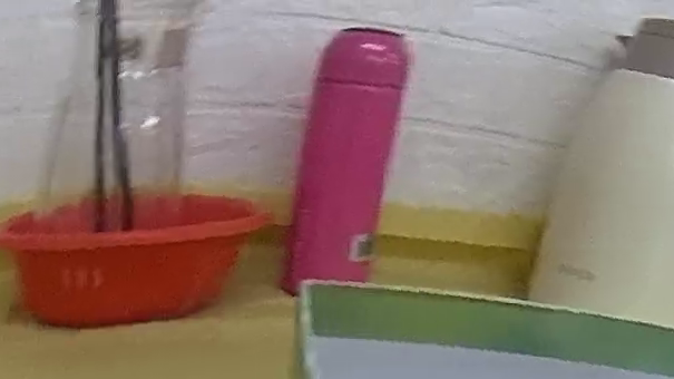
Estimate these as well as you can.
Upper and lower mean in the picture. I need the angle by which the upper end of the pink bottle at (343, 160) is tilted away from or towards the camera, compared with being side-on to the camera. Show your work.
Ends: upper (370, 28); lower (322, 295)
Axis, lower to upper (right, down, forward): x=0.11, y=-0.99, z=-0.08
Result: 3° towards
